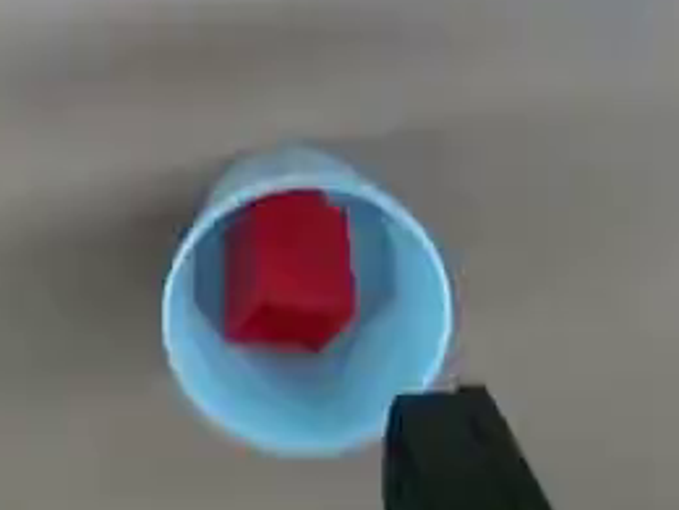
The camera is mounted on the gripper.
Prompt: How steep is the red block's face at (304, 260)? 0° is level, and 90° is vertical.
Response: 40 deg

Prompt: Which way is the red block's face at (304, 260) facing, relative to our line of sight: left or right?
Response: right

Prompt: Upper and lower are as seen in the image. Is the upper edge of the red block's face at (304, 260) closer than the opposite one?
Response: nope

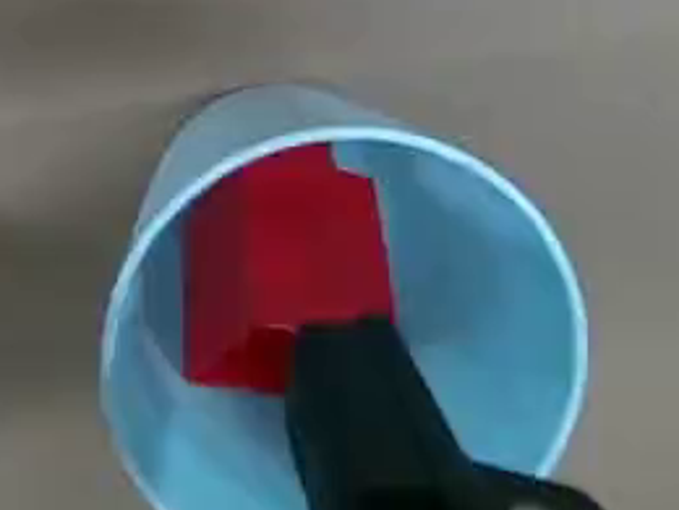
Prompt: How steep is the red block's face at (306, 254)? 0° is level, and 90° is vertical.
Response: 50 deg

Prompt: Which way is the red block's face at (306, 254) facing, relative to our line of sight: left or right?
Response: right

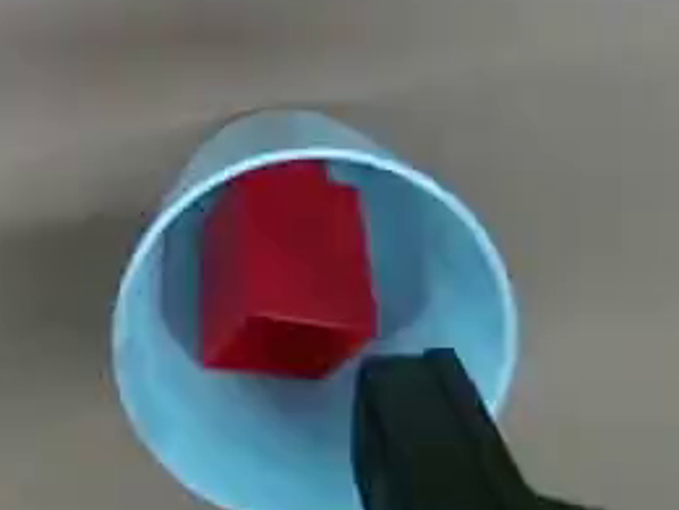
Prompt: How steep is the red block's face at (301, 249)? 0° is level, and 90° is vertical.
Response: 46 deg

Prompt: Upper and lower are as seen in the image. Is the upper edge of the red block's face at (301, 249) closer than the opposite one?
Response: nope

